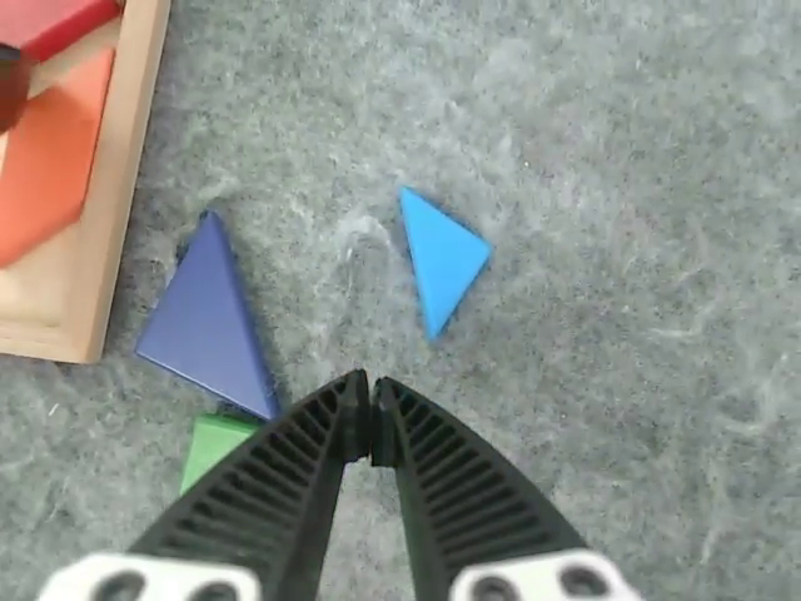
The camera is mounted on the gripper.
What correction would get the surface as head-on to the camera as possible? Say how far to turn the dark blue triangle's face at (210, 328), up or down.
turn it down by 1 deg
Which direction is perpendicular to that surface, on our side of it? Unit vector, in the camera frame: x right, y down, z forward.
(0.03, -0.07, -1.00)
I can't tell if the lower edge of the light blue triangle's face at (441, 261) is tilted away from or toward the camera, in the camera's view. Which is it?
toward
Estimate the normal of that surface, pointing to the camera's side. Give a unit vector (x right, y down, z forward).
(0.05, -0.07, -1.00)
